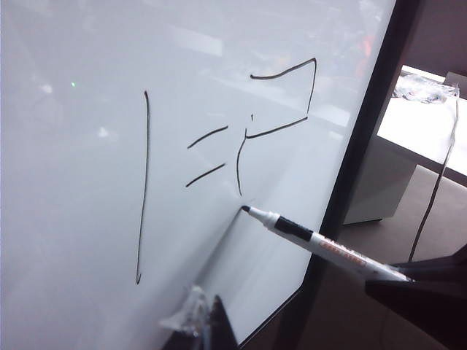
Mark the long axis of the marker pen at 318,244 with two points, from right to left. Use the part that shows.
408,288 and 242,206
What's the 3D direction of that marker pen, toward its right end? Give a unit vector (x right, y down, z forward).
[0.84, 0.38, -0.38]
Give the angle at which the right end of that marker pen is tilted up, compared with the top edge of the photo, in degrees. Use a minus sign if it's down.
-26
